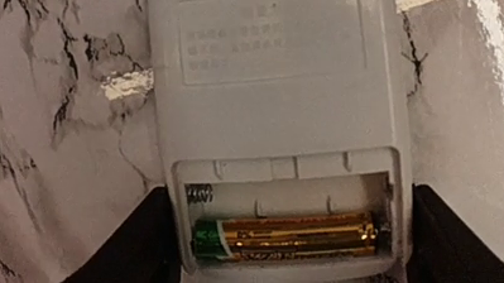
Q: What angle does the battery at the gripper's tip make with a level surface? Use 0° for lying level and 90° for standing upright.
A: 0°
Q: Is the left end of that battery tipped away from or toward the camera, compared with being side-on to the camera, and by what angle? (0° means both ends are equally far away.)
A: Away by 6°
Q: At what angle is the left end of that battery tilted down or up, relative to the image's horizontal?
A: Down by 2°
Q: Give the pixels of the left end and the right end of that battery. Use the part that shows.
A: <193, 240> and <377, 232>
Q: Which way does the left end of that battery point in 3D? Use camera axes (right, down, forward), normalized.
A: [-0.99, 0.05, 0.16]
